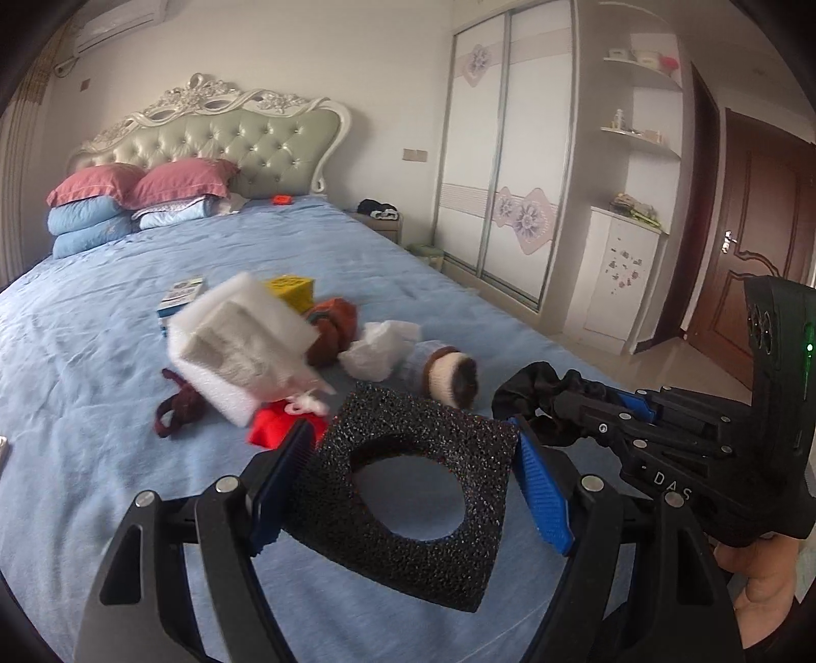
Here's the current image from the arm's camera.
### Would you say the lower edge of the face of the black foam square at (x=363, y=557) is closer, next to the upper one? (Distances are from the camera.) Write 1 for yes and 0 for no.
1

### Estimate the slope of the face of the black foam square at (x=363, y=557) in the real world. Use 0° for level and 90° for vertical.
9°

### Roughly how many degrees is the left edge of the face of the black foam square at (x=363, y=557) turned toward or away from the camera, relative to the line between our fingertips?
1° toward the camera

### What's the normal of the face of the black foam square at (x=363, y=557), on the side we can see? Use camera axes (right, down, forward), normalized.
(0.03, -0.80, -0.59)

